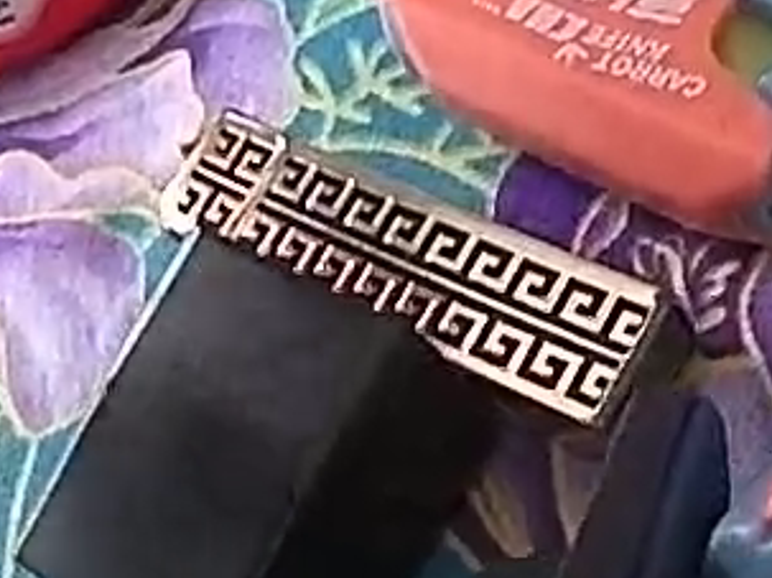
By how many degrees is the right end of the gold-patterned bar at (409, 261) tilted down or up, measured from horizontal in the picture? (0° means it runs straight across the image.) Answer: down by 26 deg
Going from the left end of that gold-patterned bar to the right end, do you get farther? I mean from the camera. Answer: nope
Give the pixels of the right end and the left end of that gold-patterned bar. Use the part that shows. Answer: (640, 371) and (183, 144)
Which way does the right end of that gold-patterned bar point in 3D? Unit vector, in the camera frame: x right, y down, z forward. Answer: [0.73, 0.36, -0.57]
